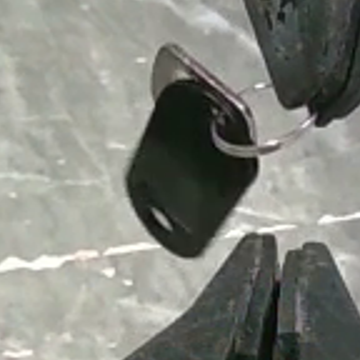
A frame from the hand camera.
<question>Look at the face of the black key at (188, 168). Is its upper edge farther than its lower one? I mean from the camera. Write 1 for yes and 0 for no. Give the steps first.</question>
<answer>Normal (right, down, forward): x=-0.59, y=0.41, z=-0.70
Result: 0</answer>
